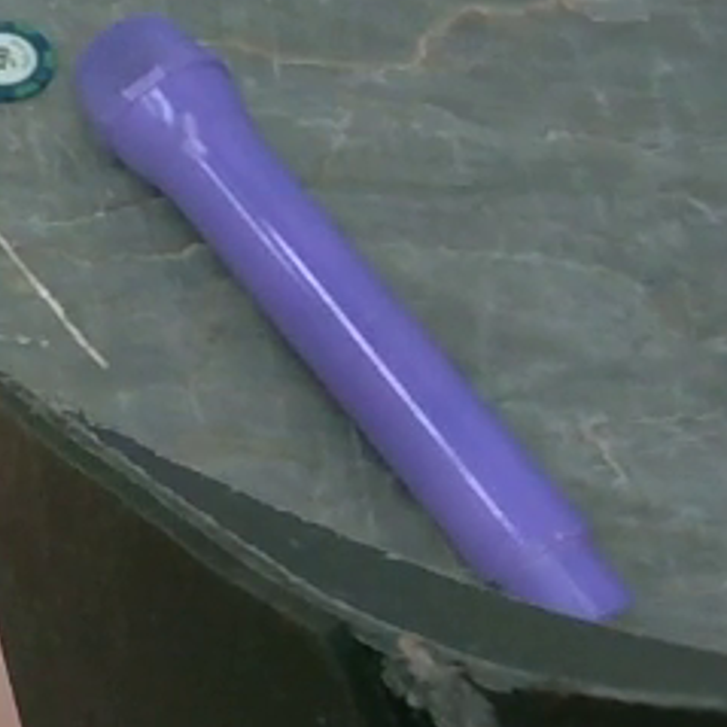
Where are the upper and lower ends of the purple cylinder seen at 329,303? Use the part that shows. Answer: 107,30 and 589,625
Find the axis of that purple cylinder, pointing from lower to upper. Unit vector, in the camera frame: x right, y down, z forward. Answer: [-0.56, -0.81, 0.18]
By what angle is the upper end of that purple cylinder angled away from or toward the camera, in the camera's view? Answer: away from the camera by 14 degrees
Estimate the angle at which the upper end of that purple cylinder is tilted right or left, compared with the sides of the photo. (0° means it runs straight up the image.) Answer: left by 39 degrees
